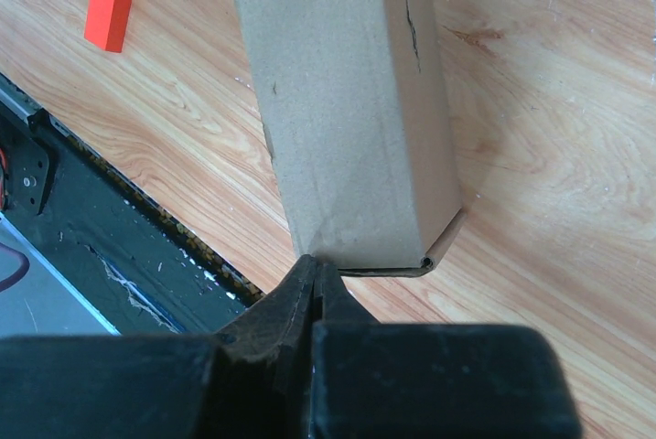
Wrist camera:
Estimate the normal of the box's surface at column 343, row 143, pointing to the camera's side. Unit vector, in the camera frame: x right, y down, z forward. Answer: [-0.39, 0.23, -0.89]
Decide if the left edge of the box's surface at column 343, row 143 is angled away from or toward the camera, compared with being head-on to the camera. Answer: Away from the camera.
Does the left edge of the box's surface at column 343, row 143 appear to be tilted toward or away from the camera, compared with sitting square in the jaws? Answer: Away from the camera.
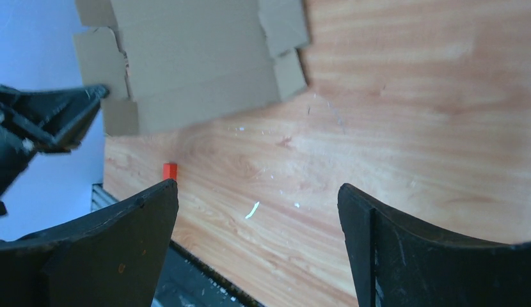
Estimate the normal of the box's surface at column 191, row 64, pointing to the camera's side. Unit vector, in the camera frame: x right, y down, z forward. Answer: [-0.07, 0.04, -1.00]
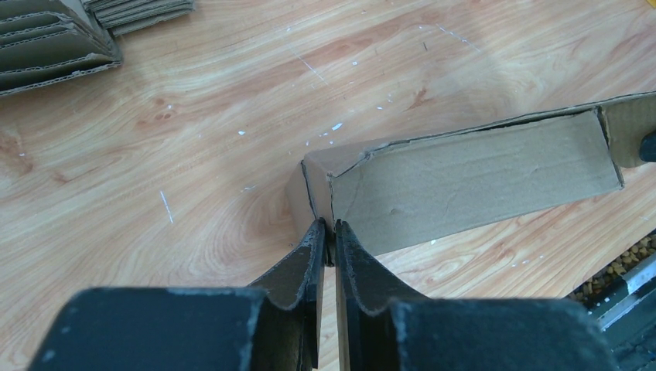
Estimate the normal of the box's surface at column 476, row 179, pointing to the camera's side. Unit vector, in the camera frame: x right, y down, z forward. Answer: [0.18, -0.11, -0.98]
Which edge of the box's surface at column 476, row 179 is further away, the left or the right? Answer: The right edge.
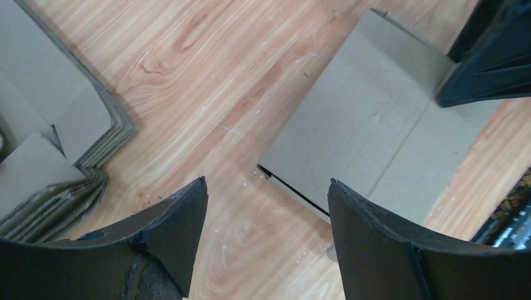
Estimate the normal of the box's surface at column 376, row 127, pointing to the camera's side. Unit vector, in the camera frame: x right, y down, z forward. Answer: [-0.05, -0.11, -0.99]
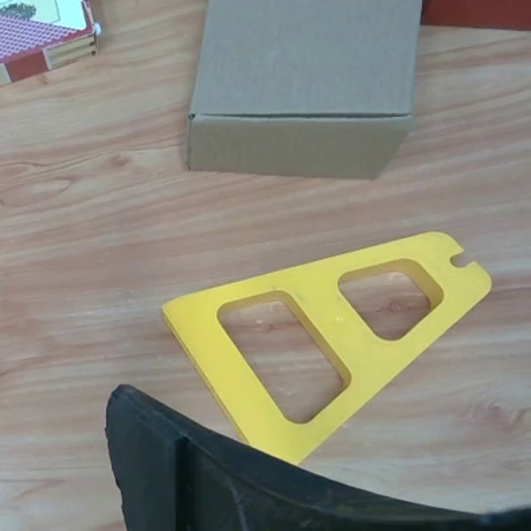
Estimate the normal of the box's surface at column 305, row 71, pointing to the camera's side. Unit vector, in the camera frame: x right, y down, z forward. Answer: [0.09, -0.34, -0.93]
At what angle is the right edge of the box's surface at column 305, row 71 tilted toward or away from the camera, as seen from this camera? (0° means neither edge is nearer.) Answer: Away from the camera by 7°.
